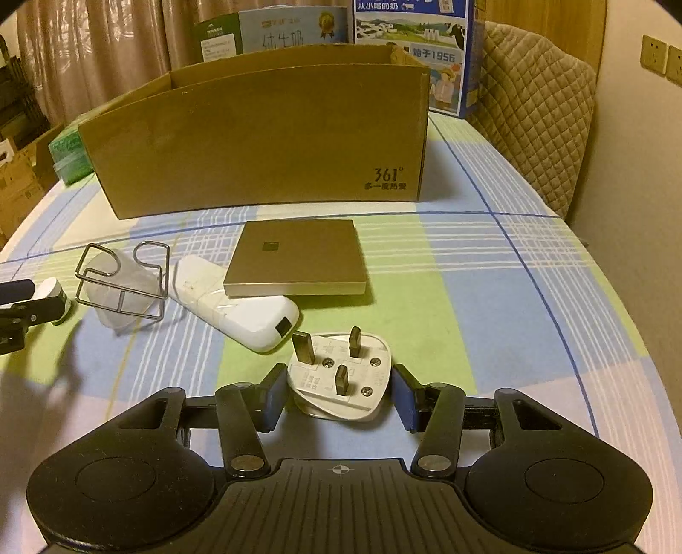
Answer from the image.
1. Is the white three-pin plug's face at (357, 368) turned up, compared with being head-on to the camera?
yes
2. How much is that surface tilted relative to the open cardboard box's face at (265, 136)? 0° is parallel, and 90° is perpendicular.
83°
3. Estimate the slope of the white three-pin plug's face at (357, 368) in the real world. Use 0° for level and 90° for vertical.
5°
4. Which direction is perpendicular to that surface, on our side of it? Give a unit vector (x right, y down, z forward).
x=-0.03, y=-0.75, z=-0.66
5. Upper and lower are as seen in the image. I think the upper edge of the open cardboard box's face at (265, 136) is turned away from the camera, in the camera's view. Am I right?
no
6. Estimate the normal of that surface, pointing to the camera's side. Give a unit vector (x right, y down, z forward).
x=-0.03, y=0.74, z=-0.67
